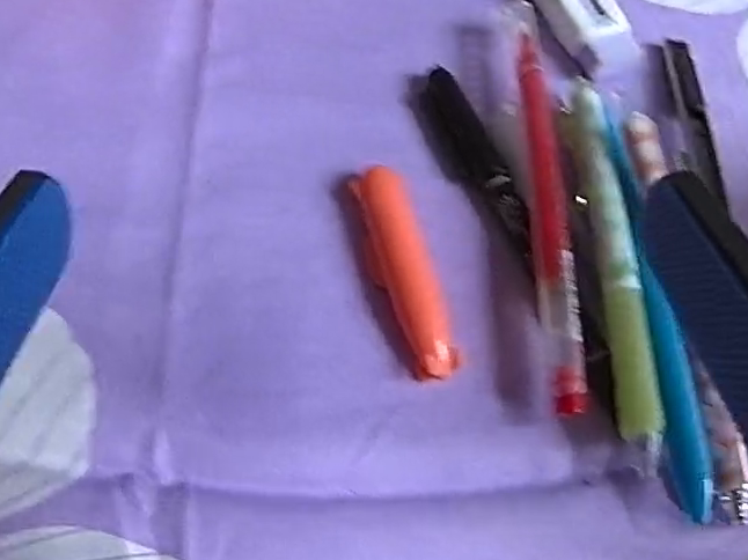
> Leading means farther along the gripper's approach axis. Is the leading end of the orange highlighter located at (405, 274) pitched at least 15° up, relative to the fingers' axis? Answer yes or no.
yes
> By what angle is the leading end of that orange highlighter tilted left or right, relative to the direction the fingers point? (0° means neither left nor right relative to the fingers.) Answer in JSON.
{"direction": "left", "degrees": 18}
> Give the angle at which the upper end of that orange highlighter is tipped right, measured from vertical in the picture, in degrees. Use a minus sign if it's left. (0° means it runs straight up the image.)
-19
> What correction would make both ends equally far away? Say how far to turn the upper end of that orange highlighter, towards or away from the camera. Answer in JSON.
{"turn": "towards", "degrees": 20}
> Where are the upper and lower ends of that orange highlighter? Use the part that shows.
(367, 167) and (443, 380)
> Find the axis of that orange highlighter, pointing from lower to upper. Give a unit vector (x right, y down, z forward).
x=-0.29, y=-0.90, z=0.34
